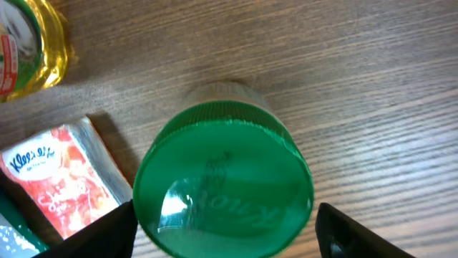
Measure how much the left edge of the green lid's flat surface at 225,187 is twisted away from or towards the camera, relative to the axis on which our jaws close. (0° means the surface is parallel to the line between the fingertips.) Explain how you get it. Normal (right, down, forward): (0.02, 0.25, -0.97)
Line between the fingertips: (1.00, 0.01, 0.00)
Result: 1° towards
